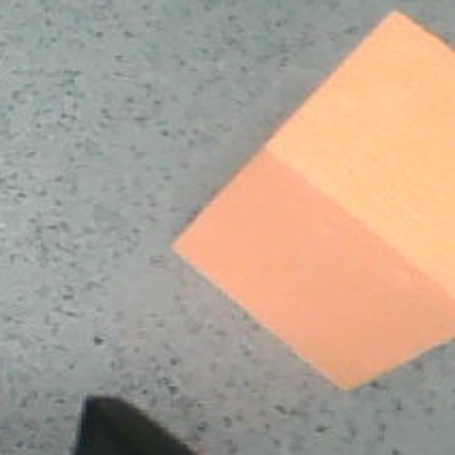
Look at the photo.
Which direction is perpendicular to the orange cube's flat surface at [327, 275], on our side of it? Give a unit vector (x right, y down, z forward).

[-0.52, 0.63, -0.58]

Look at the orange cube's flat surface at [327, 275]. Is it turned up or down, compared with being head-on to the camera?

Down

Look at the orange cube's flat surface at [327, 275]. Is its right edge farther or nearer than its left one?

Nearer

